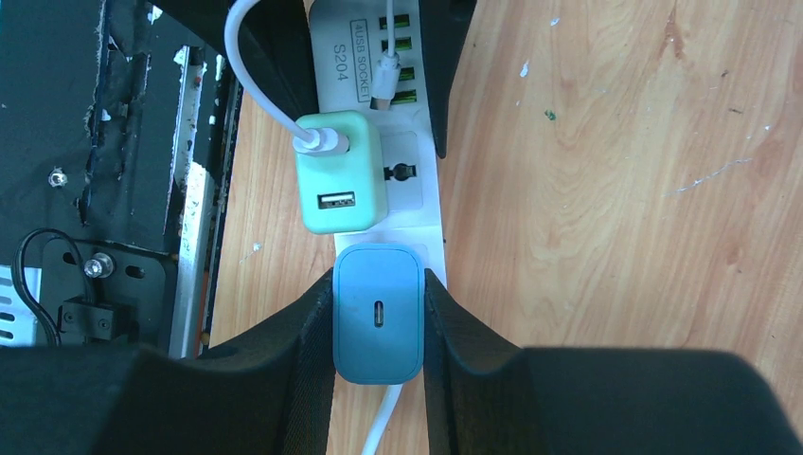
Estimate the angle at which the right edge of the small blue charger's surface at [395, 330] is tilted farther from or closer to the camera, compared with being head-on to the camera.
0°

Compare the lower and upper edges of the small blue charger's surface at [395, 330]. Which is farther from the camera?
The lower edge

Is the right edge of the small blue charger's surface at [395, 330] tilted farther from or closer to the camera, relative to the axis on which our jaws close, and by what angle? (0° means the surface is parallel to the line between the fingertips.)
0°

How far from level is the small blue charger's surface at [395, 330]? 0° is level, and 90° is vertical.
4°

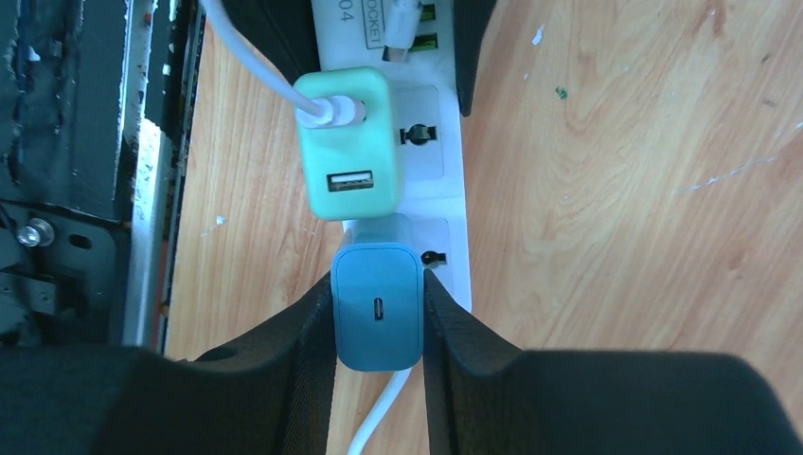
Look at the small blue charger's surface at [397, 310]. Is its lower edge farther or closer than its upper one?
Farther

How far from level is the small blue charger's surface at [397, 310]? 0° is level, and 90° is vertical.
4°

